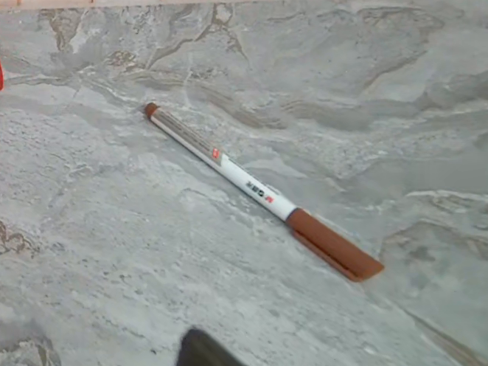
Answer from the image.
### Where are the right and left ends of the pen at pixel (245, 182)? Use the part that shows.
(373, 279) and (145, 106)

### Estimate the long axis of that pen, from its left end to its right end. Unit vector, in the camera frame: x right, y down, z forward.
x=0.76, y=0.61, z=-0.23

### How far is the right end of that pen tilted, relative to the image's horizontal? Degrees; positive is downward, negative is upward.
37

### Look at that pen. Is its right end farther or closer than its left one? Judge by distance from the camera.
Closer.

